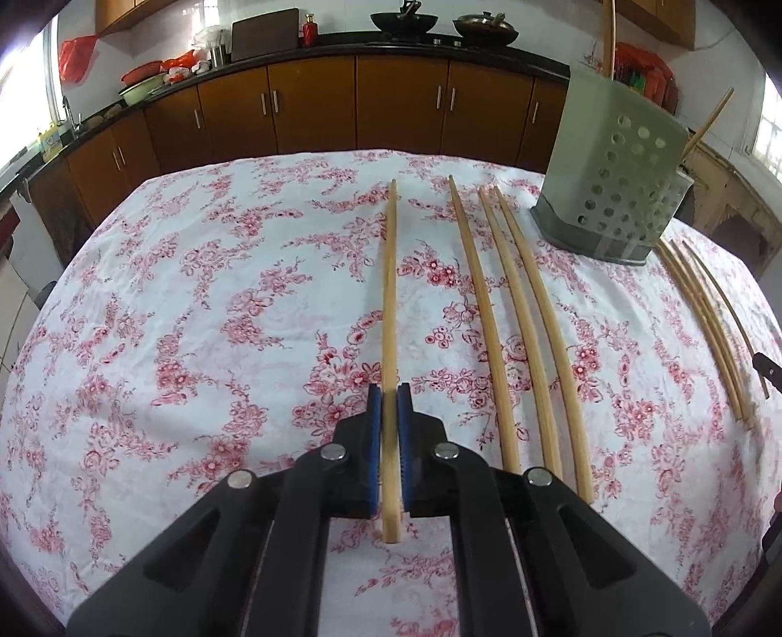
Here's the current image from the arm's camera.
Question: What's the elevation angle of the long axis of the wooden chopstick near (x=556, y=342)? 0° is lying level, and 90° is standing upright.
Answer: 0 deg

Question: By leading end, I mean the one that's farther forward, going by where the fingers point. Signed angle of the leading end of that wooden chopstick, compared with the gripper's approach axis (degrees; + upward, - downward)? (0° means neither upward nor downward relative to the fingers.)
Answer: 38

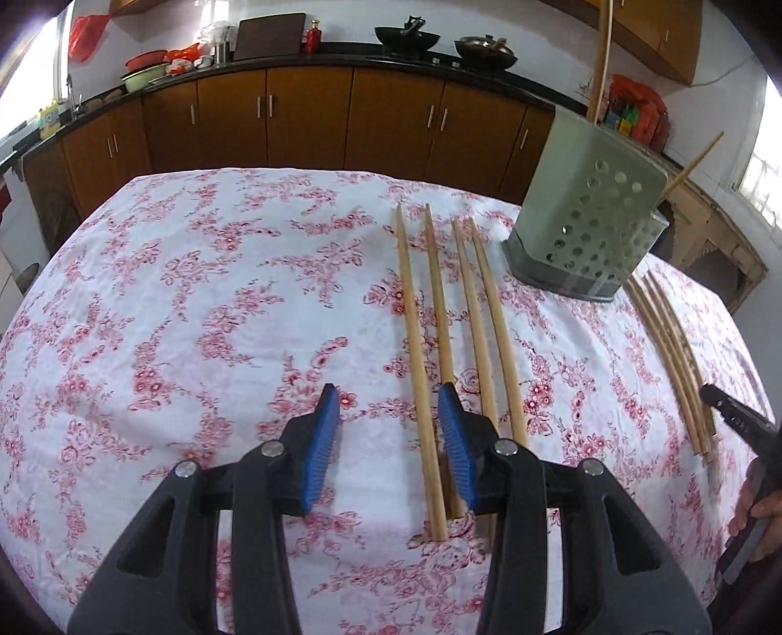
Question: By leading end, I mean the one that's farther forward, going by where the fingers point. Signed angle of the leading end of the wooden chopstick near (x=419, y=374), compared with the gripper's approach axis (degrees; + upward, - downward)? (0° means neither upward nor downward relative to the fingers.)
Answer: 35

